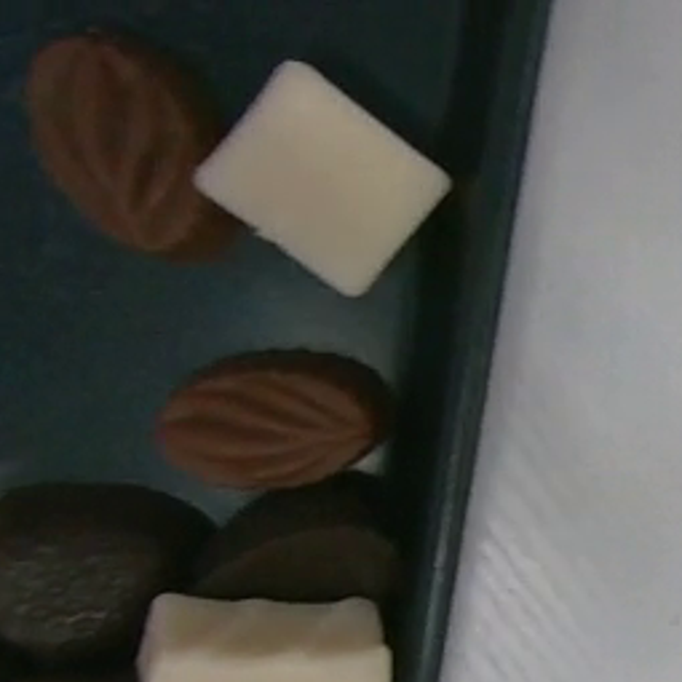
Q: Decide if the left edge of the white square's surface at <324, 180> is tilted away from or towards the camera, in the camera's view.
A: Away from the camera.
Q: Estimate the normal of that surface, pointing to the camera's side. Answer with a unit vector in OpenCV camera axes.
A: x=-0.19, y=0.11, z=-0.98
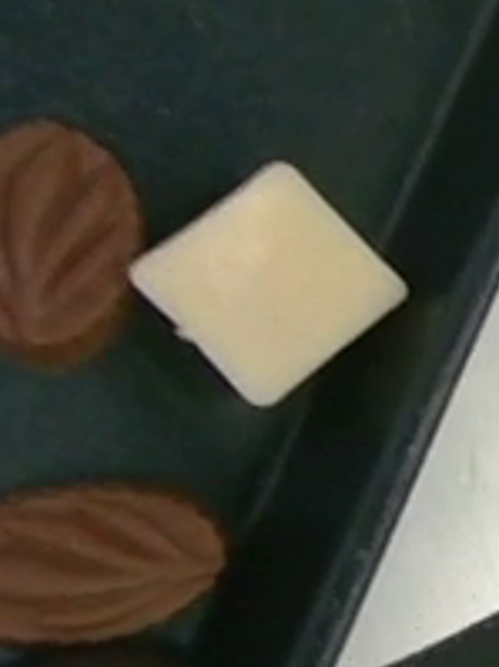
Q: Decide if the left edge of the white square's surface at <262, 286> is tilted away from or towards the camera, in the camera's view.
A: Towards the camera.
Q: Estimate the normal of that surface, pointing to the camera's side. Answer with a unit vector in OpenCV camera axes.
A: x=0.15, y=-0.08, z=-0.99
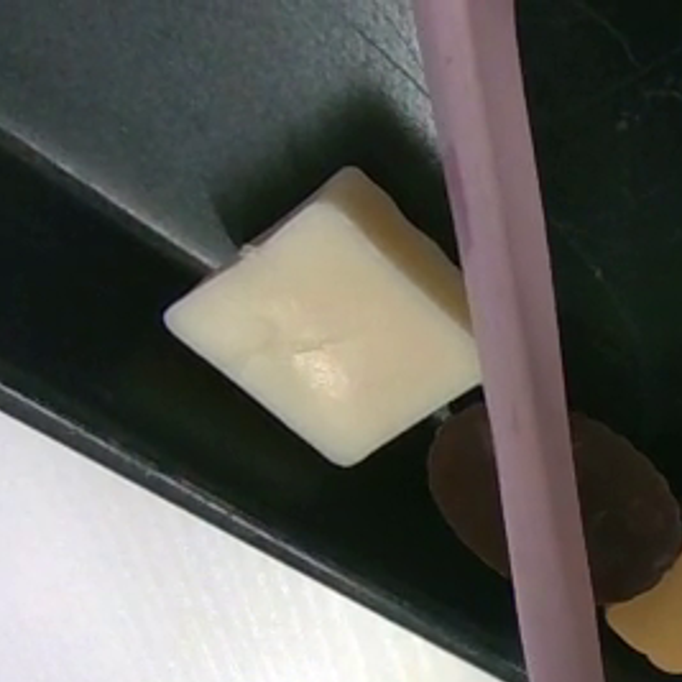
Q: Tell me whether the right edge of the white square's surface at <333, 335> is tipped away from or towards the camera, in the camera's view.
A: Towards the camera.
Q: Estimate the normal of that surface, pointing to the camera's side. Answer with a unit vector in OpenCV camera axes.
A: x=-0.15, y=0.54, z=-0.83
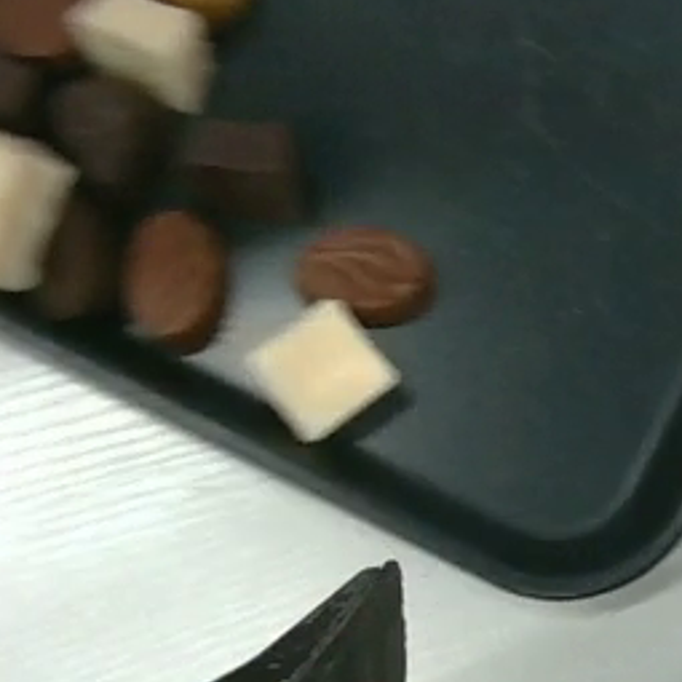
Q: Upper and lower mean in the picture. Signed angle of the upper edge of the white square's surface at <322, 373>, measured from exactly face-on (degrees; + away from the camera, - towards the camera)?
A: 8
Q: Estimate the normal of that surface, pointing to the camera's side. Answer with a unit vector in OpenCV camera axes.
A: x=-0.12, y=-0.17, z=-0.98
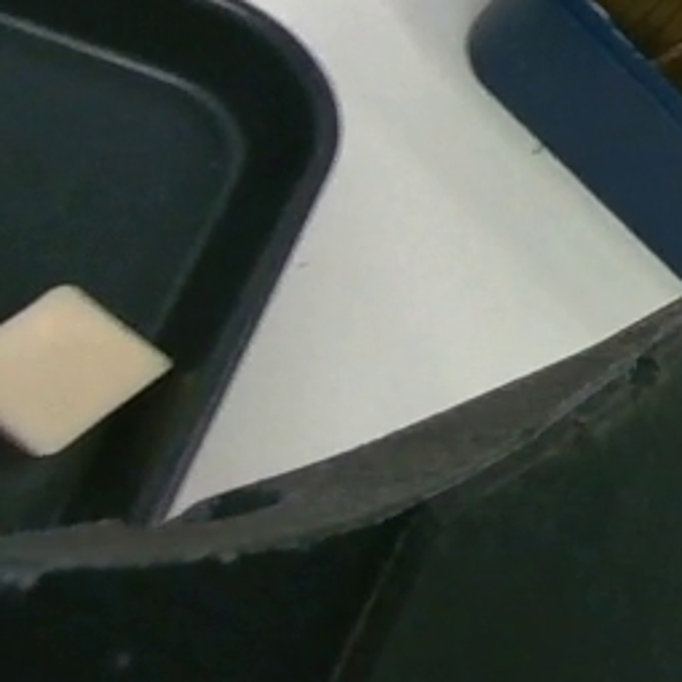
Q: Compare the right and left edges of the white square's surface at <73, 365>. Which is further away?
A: The right edge.
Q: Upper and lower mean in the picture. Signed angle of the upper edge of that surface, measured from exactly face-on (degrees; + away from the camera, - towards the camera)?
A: 17
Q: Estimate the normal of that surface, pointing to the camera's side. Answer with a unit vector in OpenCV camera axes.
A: x=0.30, y=-0.30, z=-0.91
